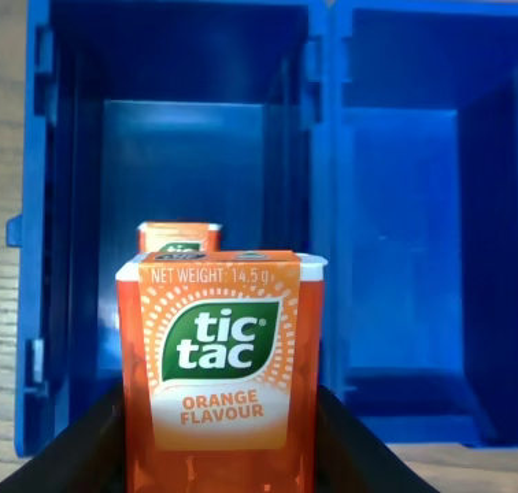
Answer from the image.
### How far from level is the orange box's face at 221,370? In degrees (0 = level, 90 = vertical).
6 degrees.

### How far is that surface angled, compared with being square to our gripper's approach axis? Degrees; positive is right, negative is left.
5

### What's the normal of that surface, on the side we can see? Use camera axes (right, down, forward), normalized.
x=0.12, y=0.02, z=-0.99

